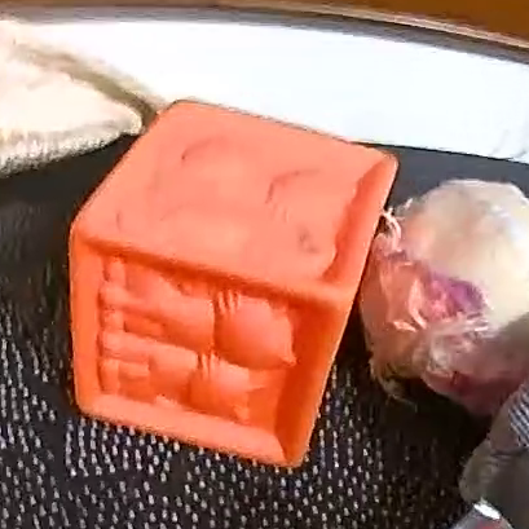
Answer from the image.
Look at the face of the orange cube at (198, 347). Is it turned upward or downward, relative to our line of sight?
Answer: Down
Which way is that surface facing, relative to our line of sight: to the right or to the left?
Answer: Left
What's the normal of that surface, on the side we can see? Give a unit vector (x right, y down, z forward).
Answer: [-0.22, 0.58, -0.79]
